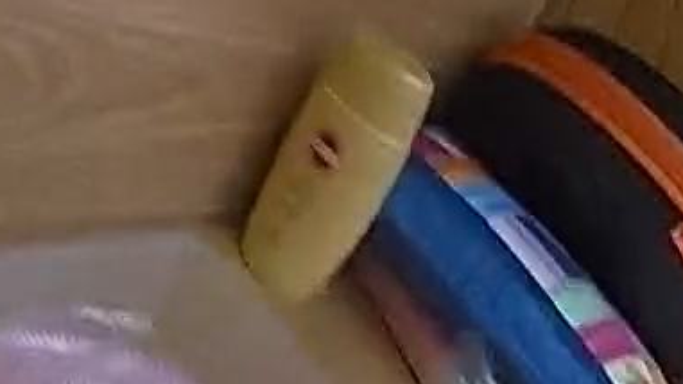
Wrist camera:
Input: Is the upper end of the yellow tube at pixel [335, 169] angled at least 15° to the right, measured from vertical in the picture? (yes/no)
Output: Yes
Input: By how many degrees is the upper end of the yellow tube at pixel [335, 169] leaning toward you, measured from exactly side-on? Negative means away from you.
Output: 21
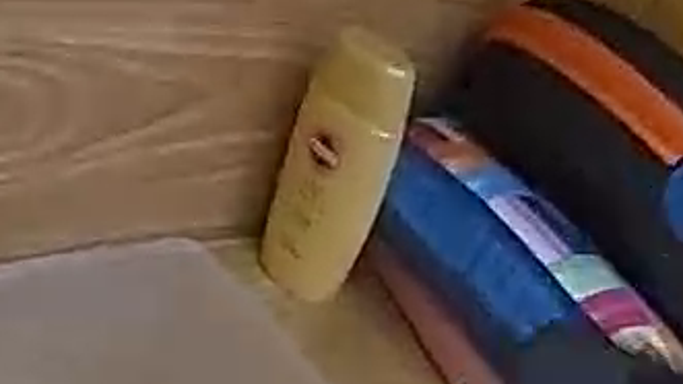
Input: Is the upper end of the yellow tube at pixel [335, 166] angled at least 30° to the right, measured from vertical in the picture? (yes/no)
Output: No
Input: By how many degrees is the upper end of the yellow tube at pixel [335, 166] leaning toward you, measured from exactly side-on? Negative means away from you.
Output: 23
